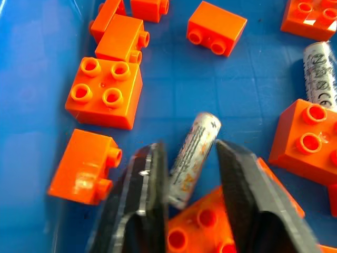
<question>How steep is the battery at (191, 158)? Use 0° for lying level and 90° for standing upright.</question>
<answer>2°.</answer>
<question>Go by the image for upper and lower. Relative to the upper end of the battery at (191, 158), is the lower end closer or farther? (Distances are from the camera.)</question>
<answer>Closer.</answer>
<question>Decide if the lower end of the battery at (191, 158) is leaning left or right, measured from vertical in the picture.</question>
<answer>Left.</answer>
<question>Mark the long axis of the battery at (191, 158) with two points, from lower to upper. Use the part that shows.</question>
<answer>(173, 206) and (209, 113)</answer>
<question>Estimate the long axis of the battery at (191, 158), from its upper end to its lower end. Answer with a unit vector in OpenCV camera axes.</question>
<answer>(-0.39, 0.87, -0.29)</answer>
